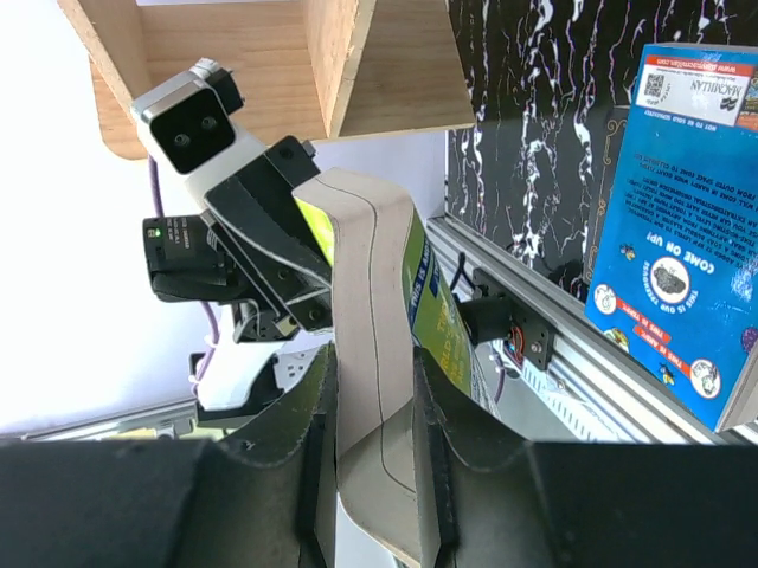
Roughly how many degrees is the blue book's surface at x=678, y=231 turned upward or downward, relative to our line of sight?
9 deg downward
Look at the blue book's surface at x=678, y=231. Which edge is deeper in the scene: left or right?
the left edge
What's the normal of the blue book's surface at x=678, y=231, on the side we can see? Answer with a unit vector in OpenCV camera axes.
[-0.97, 0.17, -0.20]
